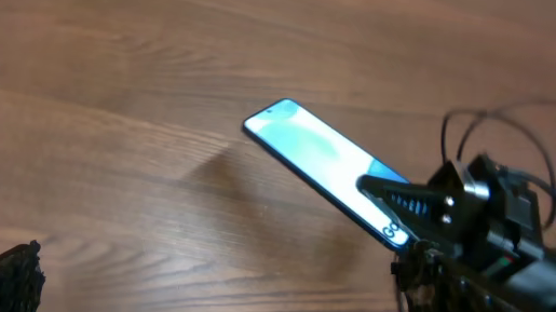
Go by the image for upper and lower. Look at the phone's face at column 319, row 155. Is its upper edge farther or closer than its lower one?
Farther.
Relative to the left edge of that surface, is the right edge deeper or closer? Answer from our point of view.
Deeper.
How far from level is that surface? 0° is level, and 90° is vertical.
23 deg.
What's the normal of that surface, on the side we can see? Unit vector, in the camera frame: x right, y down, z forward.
(0.31, -0.66, -0.69)
